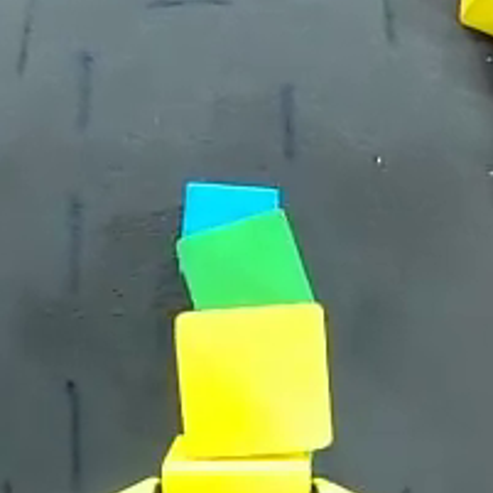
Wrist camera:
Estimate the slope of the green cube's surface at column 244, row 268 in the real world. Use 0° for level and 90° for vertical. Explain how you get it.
Normal (right, down, forward): [0.00, -0.14, -0.99]
Up: [-0.01, -0.14, -0.99]
Result: 0°.
